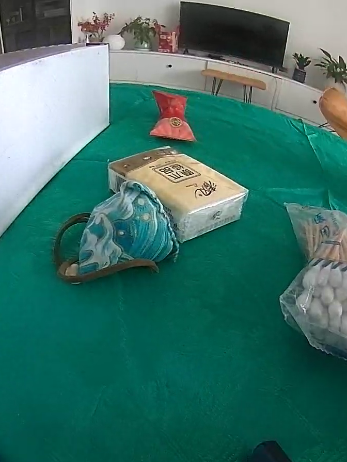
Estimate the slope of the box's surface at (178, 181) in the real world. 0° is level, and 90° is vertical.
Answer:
4°.
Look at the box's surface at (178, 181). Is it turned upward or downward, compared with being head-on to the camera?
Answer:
Up.
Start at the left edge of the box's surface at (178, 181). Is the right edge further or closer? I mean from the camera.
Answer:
Further.
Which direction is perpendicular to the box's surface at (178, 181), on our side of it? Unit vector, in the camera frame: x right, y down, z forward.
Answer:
[0.08, -0.75, -0.65]
